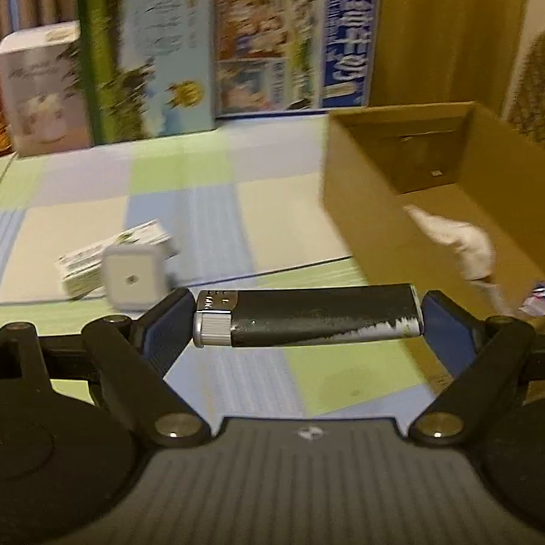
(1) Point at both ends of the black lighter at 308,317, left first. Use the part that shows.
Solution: 192,320 and 423,309
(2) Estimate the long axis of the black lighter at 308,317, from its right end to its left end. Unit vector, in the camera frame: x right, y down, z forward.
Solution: [-1.00, 0.04, 0.07]
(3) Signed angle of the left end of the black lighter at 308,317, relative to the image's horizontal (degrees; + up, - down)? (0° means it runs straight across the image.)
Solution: -3
